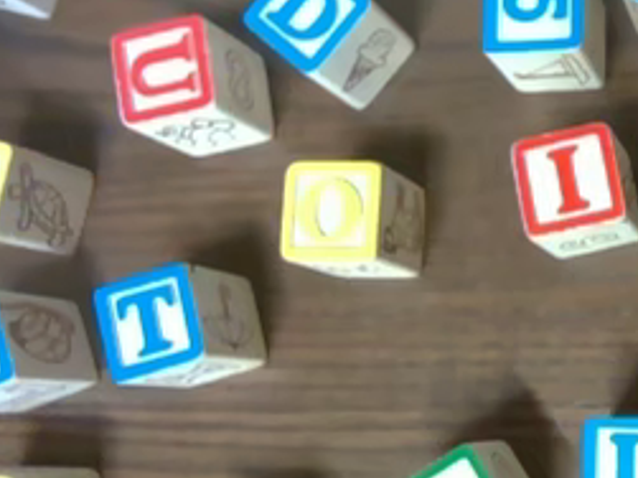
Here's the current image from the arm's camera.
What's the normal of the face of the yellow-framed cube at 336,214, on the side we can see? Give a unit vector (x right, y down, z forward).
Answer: x=-0.51, y=-0.18, z=-0.84
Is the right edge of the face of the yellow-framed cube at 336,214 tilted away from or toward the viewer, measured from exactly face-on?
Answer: Toward
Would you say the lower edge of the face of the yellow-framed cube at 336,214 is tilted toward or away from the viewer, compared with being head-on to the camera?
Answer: Toward
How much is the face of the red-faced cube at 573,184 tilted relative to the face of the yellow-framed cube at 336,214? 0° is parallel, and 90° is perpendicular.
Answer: 0°
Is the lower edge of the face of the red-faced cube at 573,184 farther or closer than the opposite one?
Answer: Closer
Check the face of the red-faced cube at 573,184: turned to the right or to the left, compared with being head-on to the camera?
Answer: Left
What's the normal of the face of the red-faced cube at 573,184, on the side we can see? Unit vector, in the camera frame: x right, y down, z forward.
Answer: x=-0.51, y=-0.19, z=-0.84
